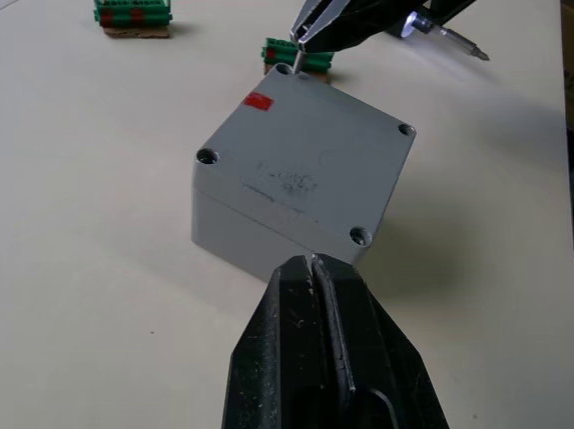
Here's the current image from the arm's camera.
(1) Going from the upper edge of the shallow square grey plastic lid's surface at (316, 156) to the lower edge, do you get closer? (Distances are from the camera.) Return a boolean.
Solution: true
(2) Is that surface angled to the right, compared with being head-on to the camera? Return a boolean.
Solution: true
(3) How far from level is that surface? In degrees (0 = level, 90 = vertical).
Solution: 1 degree
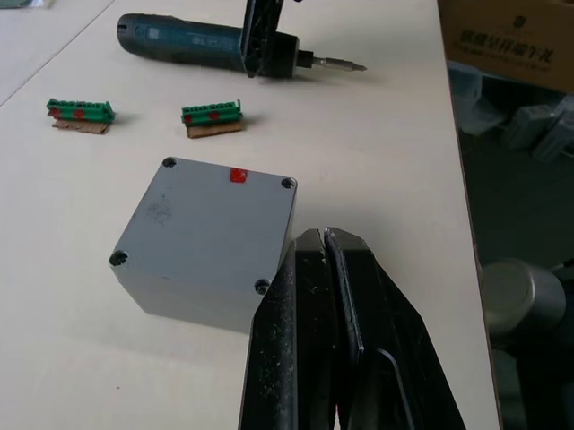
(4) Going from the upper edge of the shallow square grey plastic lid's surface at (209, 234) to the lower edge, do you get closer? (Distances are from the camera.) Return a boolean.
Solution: true
